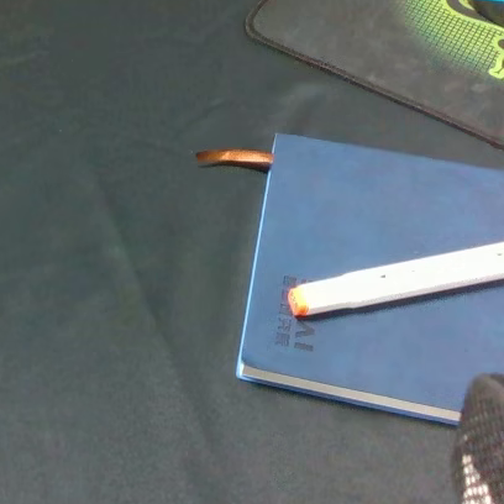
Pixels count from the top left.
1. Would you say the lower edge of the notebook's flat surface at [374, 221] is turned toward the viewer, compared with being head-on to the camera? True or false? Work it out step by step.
Normal (right, down, forward): [0.16, -0.53, -0.83]
Result: True.
